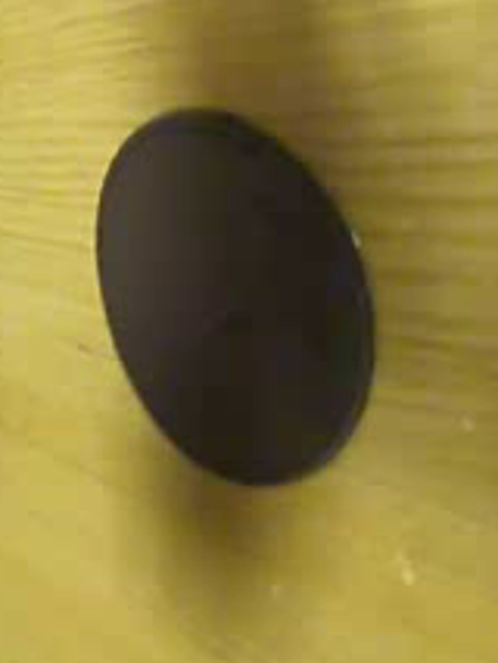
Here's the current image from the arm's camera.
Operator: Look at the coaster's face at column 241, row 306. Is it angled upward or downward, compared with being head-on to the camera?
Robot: down
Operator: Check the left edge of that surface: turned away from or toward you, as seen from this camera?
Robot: away
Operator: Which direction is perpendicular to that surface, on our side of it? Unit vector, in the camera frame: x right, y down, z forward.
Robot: (-0.65, 0.33, -0.69)
